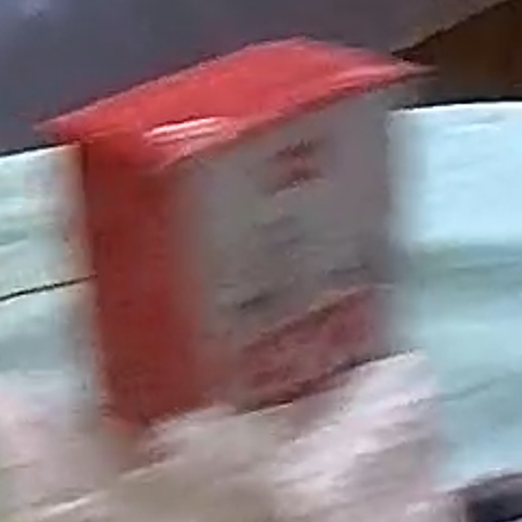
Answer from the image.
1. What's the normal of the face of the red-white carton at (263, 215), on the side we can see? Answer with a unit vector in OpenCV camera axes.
[0.66, 0.23, -0.71]
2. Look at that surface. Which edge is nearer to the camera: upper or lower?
the upper edge
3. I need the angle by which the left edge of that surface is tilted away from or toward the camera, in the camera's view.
43 deg toward the camera
